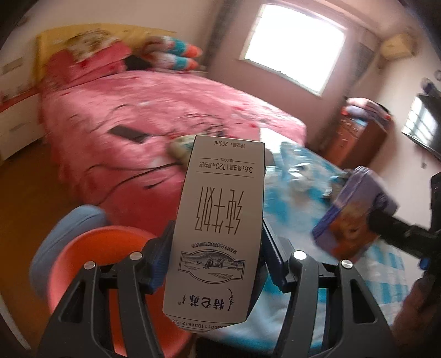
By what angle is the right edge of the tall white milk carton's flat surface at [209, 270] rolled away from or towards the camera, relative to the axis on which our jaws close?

2 degrees towards the camera

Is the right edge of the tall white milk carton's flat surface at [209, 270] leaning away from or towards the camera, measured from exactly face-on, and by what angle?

4 degrees towards the camera

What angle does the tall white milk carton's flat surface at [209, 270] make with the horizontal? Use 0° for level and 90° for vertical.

34 degrees

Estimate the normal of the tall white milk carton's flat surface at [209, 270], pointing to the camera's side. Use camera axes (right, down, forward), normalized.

[0.00, -0.34, -0.94]

